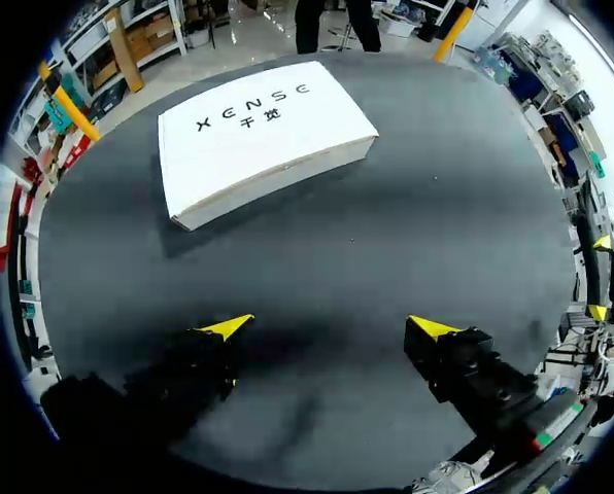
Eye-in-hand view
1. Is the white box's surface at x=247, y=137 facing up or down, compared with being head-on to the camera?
up
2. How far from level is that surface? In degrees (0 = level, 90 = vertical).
2°
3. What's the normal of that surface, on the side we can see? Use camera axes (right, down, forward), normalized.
[0.05, -0.14, -0.99]
